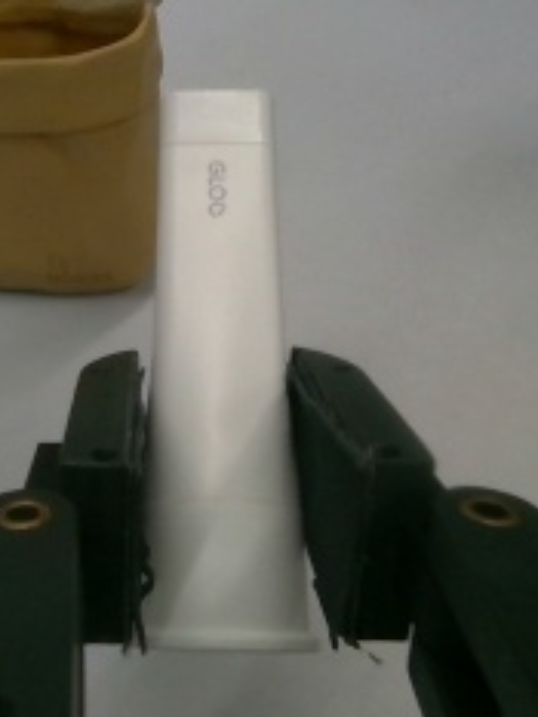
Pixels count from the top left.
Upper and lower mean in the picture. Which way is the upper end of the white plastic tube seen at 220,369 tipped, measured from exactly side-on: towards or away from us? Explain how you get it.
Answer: Ends: upper 214,90; lower 225,648
Axis, lower to upper (right, down, forward): (-0.05, -0.93, 0.37)
Result: Away from us.
